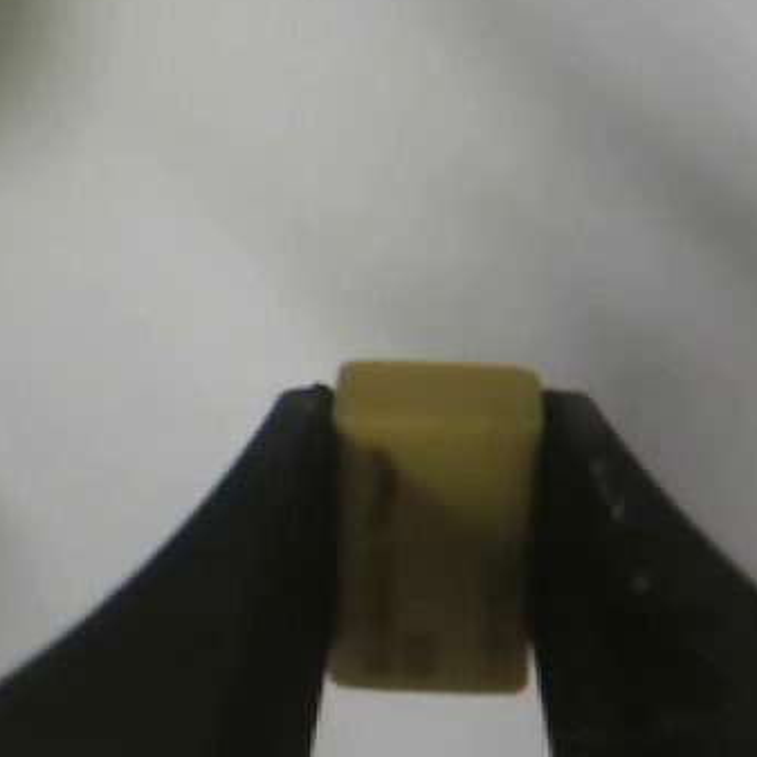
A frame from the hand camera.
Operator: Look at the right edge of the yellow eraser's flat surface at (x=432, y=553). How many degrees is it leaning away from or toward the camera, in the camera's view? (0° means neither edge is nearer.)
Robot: 3° away
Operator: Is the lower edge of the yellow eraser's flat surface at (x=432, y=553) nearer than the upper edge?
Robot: no
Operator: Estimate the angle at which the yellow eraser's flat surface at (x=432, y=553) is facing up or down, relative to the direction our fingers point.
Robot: 2° up
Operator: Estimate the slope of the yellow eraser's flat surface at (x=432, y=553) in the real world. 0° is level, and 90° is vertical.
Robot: 21°
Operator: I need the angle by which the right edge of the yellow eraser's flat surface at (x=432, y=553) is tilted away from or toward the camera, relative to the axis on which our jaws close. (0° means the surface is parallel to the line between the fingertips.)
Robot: 2° away
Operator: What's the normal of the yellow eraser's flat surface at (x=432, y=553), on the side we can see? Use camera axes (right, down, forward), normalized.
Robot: [0.00, 0.49, -0.87]
